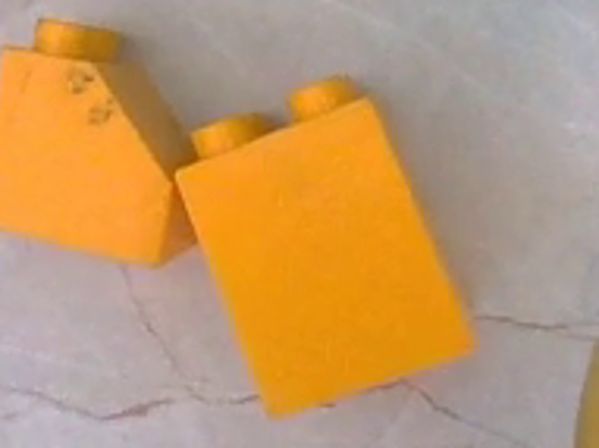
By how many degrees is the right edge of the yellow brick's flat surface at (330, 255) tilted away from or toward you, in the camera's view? Toward me by 5°.
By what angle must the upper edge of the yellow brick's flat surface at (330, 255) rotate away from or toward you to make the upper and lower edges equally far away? Turn it away from me by 7°.
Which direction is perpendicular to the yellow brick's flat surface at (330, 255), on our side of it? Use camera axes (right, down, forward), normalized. (-0.11, 0.10, -0.99)
